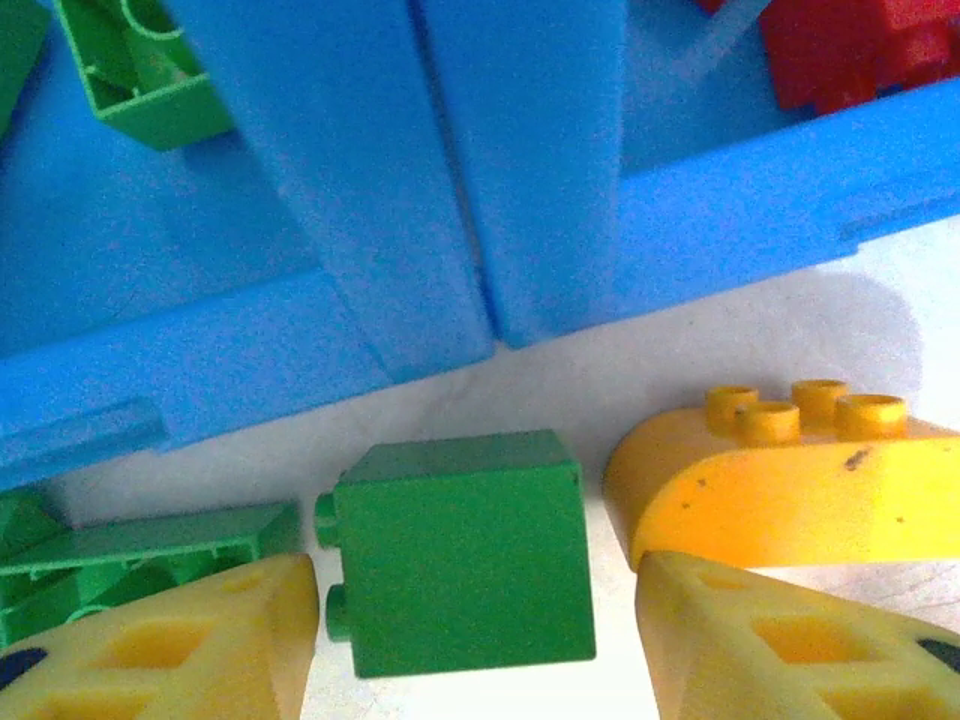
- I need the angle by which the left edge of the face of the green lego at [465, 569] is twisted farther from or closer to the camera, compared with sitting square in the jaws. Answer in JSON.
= {"direction": "farther", "degrees": 2}
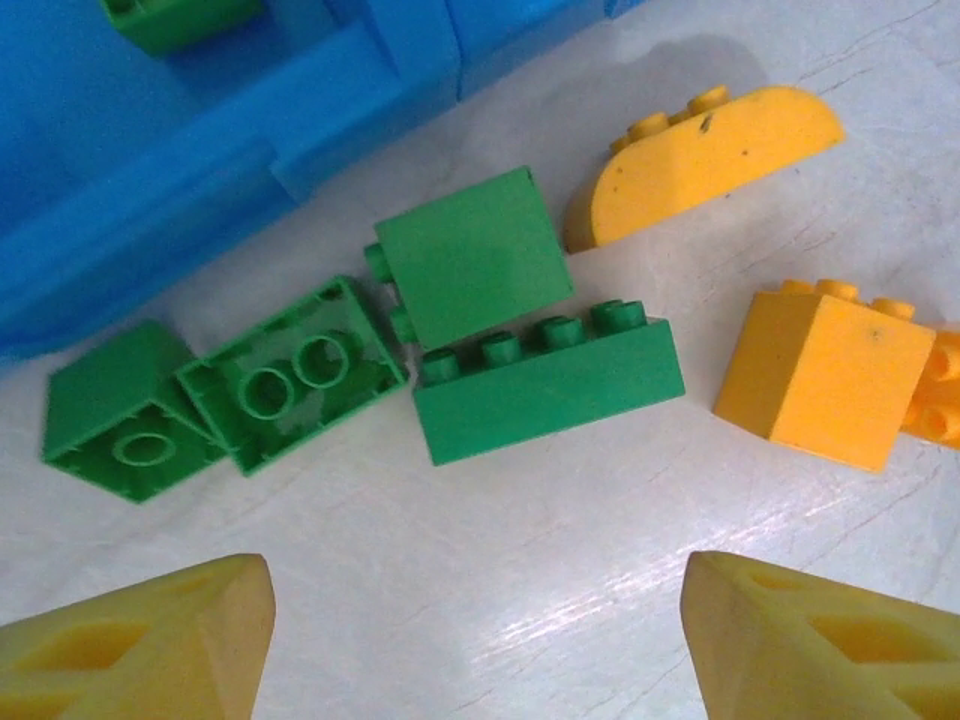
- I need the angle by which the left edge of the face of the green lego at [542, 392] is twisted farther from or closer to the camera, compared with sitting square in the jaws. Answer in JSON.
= {"direction": "closer", "degrees": 2}
